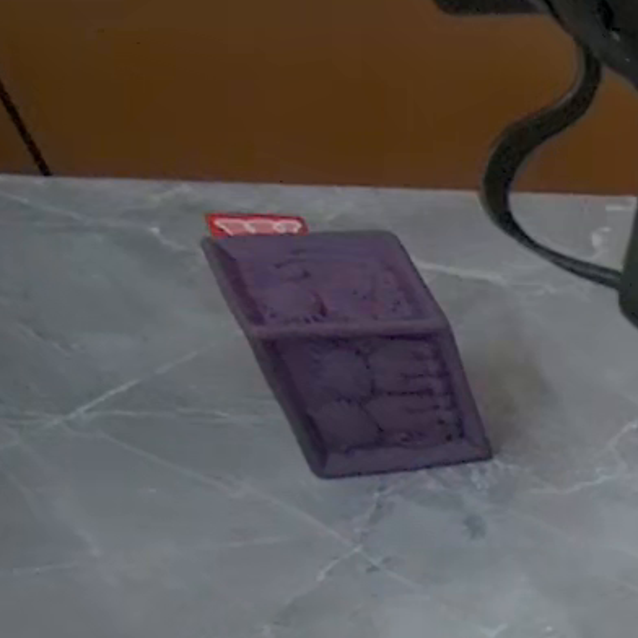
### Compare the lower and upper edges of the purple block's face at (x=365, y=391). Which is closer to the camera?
upper

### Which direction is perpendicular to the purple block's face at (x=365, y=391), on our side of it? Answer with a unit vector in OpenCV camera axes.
x=0.17, y=0.54, z=-0.82

